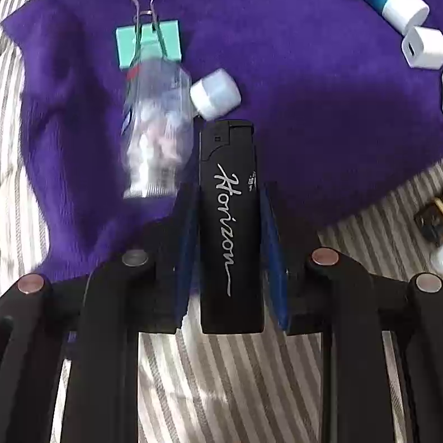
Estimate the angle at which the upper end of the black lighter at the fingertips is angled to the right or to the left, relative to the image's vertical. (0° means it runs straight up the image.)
Left by 1°.
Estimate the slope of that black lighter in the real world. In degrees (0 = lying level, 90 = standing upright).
7°.
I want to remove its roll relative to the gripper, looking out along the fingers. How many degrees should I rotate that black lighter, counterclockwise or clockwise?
Turn it CW by 1°.
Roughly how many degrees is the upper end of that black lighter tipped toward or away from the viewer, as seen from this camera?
Away by 6°.
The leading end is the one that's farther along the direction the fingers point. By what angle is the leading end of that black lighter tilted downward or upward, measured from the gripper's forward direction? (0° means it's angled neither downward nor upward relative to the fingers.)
Up by 48°.
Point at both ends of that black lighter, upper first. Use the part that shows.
(229, 120) and (233, 334)
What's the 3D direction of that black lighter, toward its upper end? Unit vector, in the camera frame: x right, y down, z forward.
(-0.01, -0.99, 0.12)
